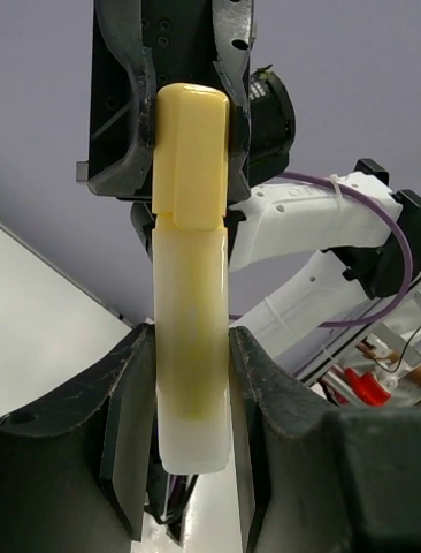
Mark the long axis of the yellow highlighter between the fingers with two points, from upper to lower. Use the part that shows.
(194, 84) and (190, 474)
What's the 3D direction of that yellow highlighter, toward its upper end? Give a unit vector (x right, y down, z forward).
[0.02, -1.00, -0.08]
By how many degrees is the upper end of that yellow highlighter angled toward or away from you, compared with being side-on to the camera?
toward me by 6 deg
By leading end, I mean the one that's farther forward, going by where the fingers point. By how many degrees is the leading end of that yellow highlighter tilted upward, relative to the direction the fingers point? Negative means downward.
45
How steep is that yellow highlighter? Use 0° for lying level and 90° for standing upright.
46 deg
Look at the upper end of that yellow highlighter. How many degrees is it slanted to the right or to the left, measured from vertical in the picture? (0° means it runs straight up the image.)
to the right by 1 deg
